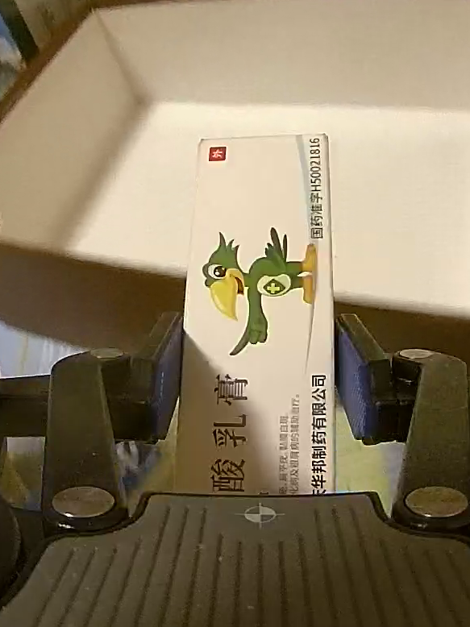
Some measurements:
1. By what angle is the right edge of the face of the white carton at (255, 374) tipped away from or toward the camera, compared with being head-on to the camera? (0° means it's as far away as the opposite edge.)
Toward by 8 degrees
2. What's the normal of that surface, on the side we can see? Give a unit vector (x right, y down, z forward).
[-0.17, -0.23, -0.96]
